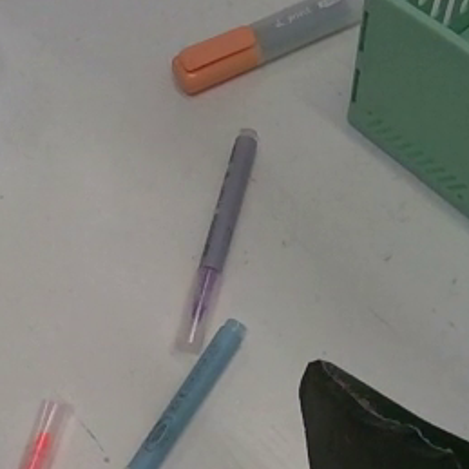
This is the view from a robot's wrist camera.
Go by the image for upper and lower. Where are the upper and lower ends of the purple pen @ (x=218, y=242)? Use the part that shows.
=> (x=251, y=130) and (x=186, y=351)
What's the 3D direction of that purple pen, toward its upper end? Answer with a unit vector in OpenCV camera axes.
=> (0.25, -0.87, 0.42)
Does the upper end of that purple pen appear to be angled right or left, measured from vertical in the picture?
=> Right.
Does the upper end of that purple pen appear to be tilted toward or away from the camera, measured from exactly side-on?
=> Away.
